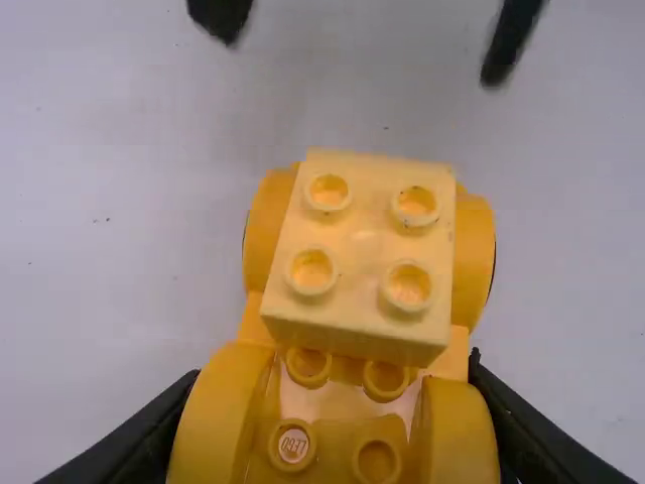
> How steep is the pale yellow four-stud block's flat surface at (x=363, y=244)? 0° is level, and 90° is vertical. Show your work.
Normal (right, down, forward): x=-0.07, y=-0.44, z=-0.90
Up: x=-0.03, y=-0.48, z=-0.88
Result: 3 degrees
